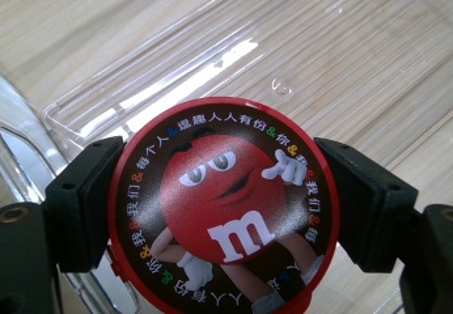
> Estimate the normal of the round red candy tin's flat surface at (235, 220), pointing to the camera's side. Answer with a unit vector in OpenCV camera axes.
[0.09, -0.21, -0.97]
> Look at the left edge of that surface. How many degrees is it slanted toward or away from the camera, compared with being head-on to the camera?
7° toward.
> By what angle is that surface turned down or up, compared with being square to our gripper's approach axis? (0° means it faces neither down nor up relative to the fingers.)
31° up.
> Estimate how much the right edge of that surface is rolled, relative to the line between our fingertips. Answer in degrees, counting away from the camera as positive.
0
